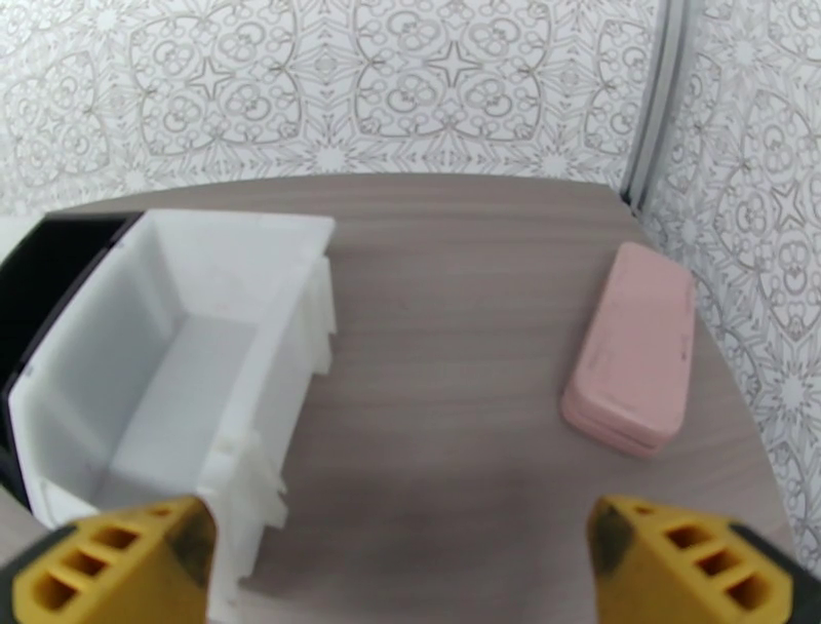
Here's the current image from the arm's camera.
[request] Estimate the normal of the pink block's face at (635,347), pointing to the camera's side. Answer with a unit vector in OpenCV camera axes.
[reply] x=0.02, y=-0.71, z=-0.71
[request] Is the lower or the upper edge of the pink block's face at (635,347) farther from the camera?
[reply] upper
